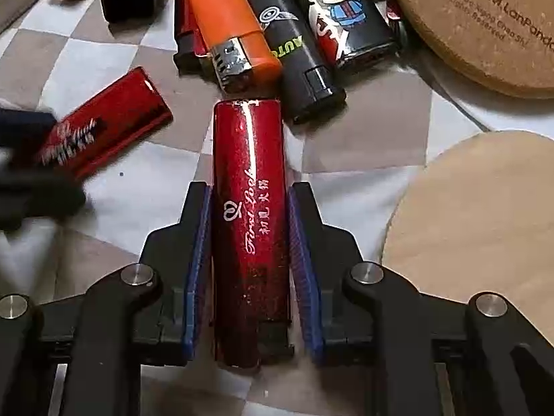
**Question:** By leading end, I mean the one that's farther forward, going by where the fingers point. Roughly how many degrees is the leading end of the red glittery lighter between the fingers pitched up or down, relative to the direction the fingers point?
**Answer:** up by 52 deg

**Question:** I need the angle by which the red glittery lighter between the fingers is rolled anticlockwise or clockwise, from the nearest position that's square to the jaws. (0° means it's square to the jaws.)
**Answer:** anticlockwise by 1 deg

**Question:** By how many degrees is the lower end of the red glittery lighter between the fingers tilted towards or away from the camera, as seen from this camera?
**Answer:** towards by 3 deg

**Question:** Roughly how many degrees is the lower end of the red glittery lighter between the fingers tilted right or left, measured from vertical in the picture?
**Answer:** 0 deg

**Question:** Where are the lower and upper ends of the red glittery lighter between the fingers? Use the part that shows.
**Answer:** 249,368 and 247,99

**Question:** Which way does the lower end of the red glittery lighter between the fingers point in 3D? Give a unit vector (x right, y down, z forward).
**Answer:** [0.02, 0.99, -0.11]

